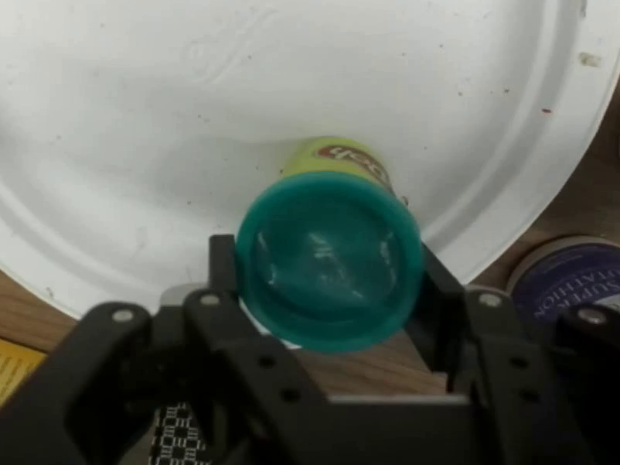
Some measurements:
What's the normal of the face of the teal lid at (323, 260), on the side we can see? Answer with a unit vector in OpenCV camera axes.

x=0.02, y=0.23, z=-0.97

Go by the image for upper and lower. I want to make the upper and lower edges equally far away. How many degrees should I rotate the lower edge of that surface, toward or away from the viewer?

Turn it 16 deg toward the viewer

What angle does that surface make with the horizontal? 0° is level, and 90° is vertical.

17 deg

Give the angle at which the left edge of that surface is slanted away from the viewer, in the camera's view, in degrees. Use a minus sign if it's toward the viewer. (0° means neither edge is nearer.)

-2

